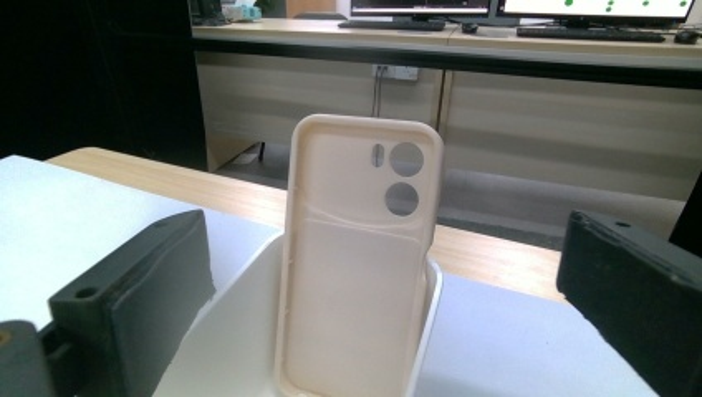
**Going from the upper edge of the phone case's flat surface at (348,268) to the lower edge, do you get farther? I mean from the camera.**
yes

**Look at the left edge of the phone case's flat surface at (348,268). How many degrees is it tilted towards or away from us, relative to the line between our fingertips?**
away from us by 16°

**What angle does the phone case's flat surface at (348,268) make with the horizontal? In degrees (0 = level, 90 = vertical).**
63°

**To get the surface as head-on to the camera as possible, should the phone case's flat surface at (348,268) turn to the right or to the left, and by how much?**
turn it to the right by 17°

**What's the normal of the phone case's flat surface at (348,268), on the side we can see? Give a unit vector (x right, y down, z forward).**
x=-0.27, y=0.11, z=-0.96

